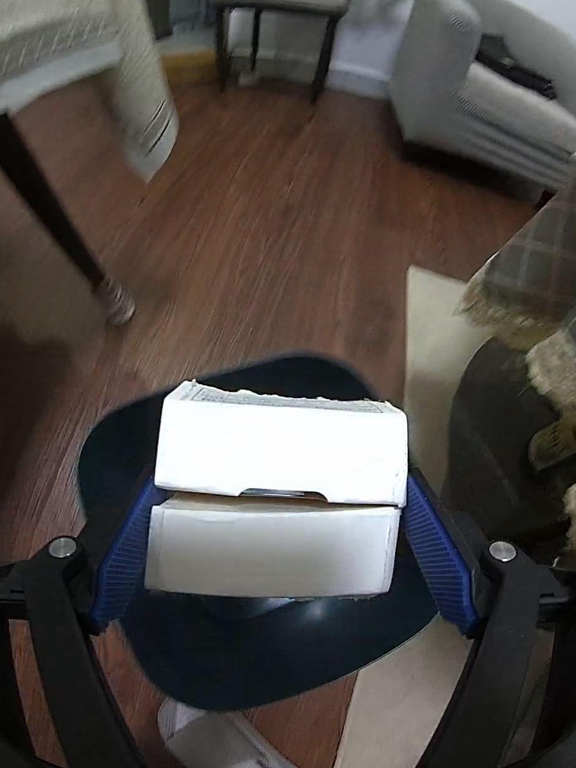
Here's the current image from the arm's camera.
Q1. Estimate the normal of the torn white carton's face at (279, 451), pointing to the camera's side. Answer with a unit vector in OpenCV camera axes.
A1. (0.09, -0.28, -0.95)

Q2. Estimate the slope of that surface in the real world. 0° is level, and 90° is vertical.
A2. 10°.

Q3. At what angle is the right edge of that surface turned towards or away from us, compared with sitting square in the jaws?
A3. 3° away.

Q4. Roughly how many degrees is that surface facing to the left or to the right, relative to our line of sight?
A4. 4° right.

